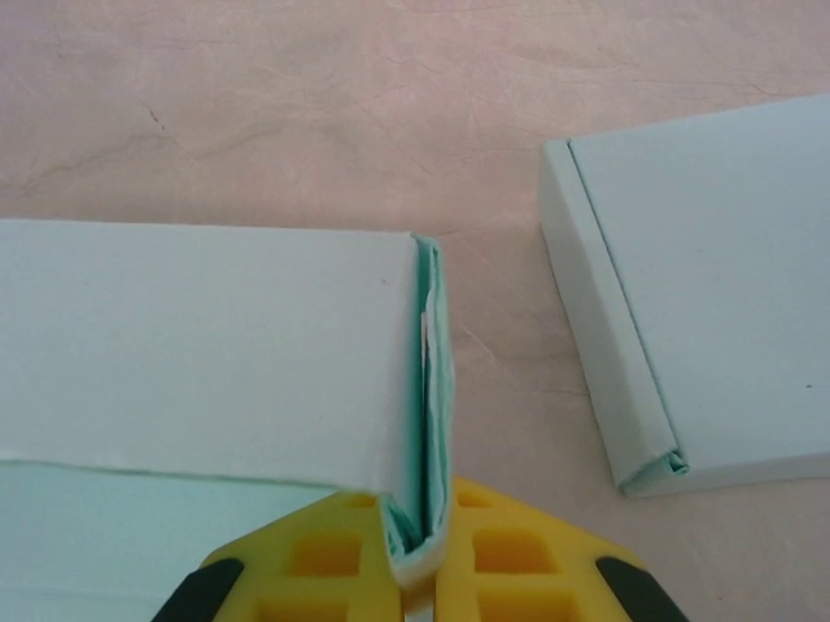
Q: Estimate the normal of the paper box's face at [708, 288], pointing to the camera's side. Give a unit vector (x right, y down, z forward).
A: (-0.13, -0.45, -0.88)
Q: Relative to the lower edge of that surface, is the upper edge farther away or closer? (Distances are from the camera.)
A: Farther away.
